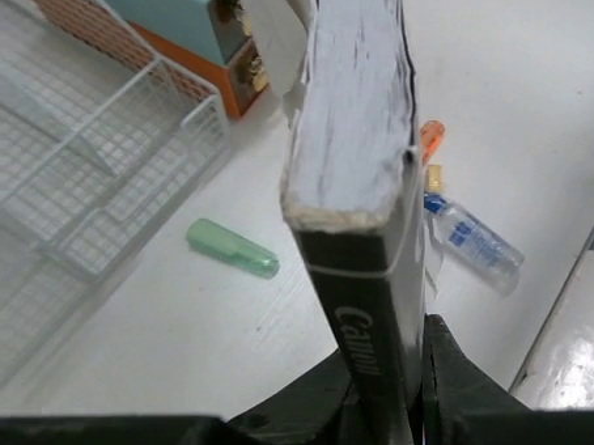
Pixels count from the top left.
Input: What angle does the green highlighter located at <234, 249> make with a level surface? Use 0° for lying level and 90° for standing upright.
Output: 4 degrees
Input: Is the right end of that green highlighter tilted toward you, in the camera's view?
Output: yes
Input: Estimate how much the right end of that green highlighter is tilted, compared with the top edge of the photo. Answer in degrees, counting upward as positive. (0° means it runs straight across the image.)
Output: -25
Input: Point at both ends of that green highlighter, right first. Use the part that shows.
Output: <278, 269> and <188, 228>
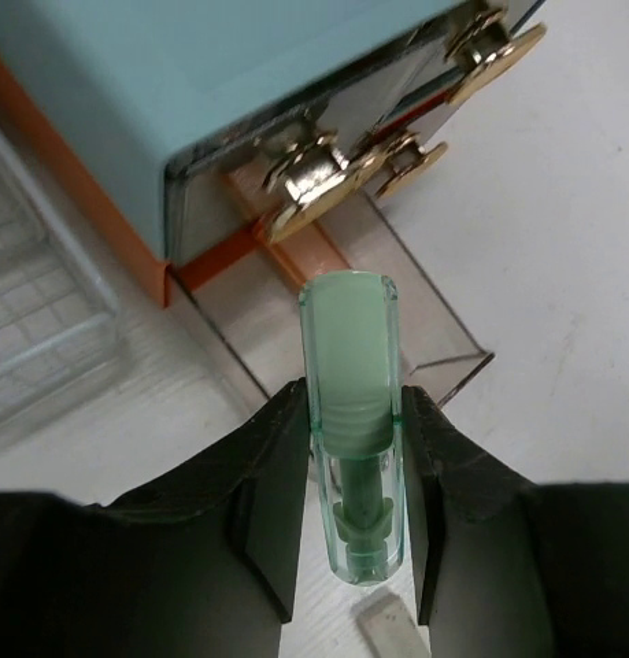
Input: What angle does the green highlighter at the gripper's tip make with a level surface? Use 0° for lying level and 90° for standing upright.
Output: 12 degrees
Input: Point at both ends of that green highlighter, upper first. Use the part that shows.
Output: <345, 270> and <366, 584>
